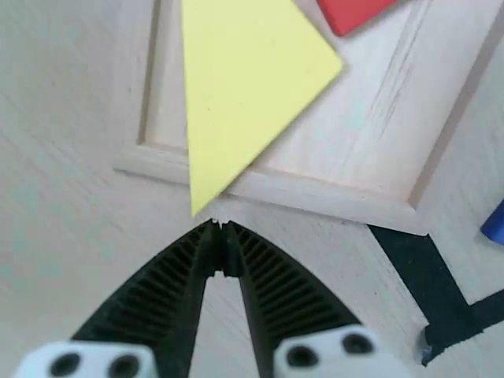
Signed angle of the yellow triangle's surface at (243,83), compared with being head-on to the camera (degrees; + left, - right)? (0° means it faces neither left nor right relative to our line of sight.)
1
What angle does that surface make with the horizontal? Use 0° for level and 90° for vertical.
2 degrees
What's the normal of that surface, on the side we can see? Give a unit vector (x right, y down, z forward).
(0.00, 0.38, -0.92)
